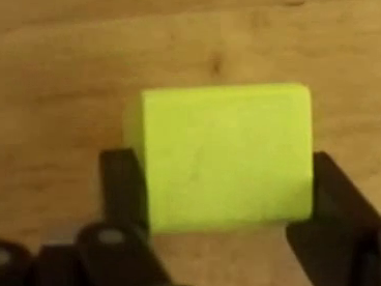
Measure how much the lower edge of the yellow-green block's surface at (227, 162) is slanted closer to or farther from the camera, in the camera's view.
2° farther from the camera
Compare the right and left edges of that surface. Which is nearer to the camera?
the left edge
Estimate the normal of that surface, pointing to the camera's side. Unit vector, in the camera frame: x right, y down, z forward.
[0.24, 0.01, -0.97]
